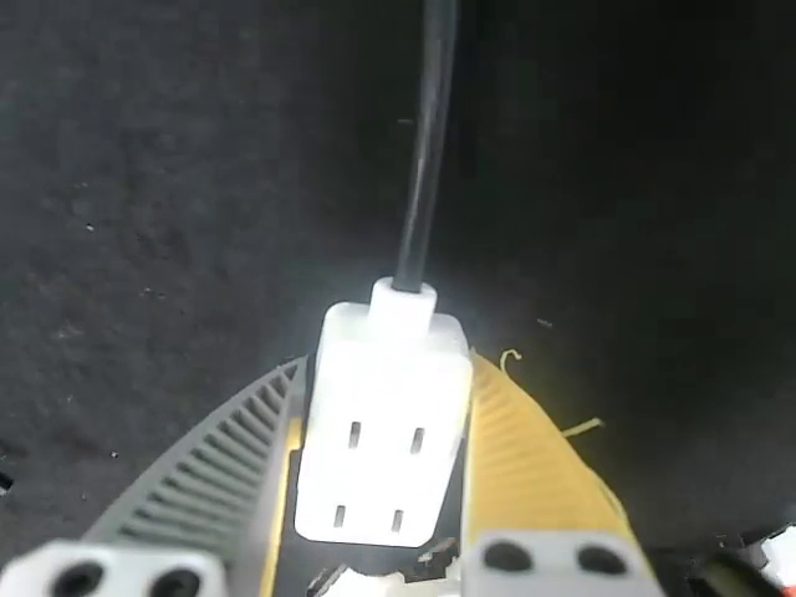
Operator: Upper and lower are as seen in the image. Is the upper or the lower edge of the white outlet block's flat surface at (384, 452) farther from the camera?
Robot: The lower edge
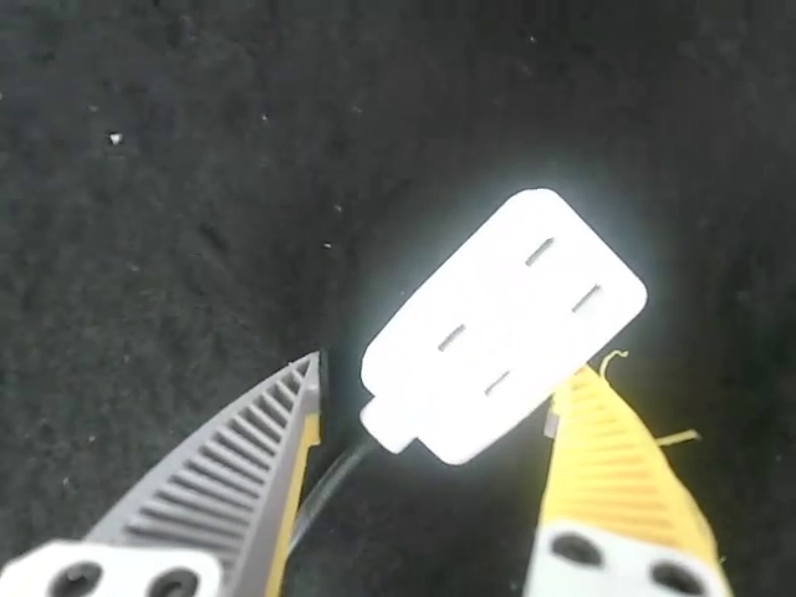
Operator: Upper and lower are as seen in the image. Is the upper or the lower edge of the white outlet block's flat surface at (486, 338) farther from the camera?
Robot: The lower edge
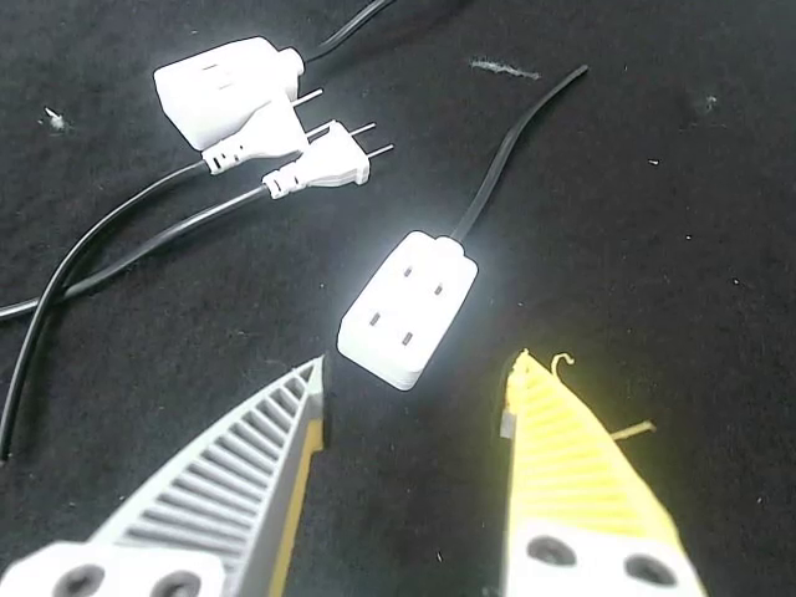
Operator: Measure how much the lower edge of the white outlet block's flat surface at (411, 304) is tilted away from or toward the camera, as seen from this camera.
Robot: Toward the camera by 28 deg
